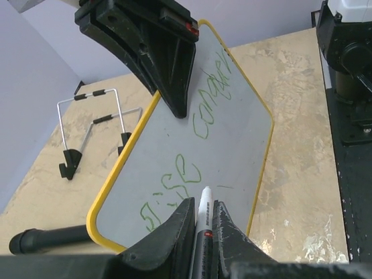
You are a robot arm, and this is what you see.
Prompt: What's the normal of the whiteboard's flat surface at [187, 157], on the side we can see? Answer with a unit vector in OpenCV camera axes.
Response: x=0.70, y=-0.17, z=-0.70

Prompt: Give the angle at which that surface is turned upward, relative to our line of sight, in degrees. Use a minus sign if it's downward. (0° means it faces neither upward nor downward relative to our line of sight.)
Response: 10

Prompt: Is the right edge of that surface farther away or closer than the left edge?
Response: farther away

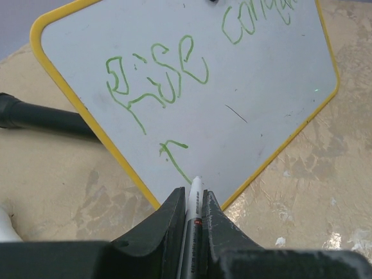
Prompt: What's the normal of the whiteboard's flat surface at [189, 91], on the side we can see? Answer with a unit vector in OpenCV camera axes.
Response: x=0.46, y=0.04, z=-0.89

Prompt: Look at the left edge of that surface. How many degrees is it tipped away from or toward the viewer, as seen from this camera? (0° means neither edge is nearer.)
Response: toward the viewer by 29°

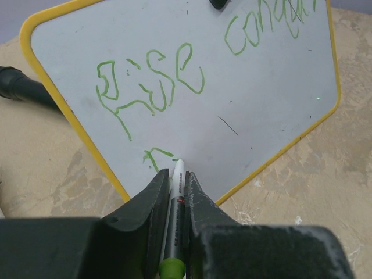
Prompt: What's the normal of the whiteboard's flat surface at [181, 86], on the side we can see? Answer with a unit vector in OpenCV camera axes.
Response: x=0.44, y=0.18, z=-0.88

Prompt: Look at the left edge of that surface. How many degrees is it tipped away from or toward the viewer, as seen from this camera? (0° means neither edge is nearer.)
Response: toward the viewer by 25°

